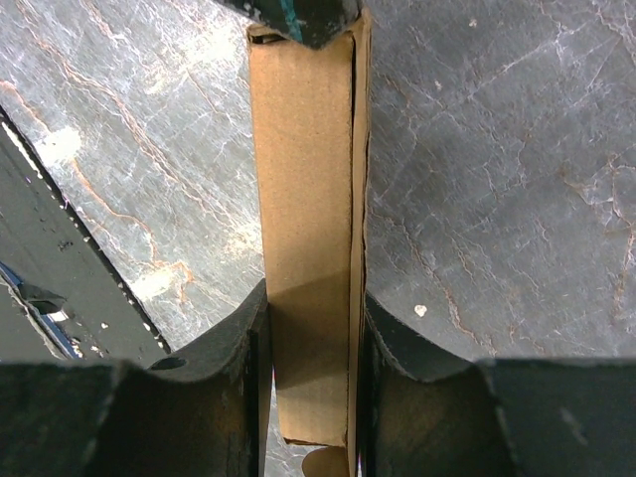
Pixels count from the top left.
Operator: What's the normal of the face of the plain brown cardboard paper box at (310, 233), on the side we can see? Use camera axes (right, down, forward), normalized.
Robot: [-0.19, 0.38, -0.91]
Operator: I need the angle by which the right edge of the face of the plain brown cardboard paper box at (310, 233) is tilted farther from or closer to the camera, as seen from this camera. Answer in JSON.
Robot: {"direction": "closer", "degrees": 13}
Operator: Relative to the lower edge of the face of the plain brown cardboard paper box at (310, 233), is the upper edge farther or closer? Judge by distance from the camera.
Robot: closer
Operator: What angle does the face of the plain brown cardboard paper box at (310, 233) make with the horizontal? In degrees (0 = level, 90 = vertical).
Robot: 4 deg
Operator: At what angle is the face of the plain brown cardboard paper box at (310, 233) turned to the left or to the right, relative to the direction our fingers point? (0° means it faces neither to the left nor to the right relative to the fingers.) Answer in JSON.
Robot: {"direction": "left", "degrees": 13}
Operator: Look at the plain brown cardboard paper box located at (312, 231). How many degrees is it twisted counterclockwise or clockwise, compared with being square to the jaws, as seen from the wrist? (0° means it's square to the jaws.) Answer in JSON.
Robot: {"direction": "none", "degrees": 0}
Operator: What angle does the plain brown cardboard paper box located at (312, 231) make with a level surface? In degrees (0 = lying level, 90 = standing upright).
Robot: 2 deg
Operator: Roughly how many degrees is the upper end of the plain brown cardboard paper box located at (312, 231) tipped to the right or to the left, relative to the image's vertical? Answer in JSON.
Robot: {"direction": "left", "degrees": 1}
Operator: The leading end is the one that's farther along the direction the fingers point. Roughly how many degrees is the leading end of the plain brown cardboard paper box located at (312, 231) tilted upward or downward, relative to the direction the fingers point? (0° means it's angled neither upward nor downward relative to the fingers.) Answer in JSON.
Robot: {"direction": "up", "degrees": 62}
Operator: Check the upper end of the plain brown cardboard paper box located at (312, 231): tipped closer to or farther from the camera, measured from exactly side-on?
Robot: closer
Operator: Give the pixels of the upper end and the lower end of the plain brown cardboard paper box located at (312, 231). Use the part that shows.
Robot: (309, 12) and (314, 446)
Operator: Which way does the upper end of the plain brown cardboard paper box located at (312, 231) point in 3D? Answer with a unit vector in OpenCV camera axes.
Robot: [-0.01, -0.92, -0.39]
